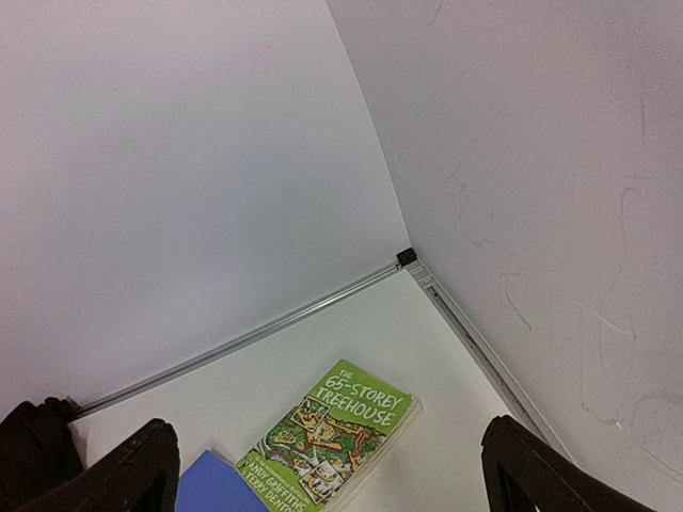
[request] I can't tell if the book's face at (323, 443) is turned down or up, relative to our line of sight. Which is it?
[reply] up
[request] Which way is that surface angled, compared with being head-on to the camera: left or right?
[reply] left
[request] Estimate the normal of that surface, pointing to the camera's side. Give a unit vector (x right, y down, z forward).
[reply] [-0.37, -0.77, -0.52]
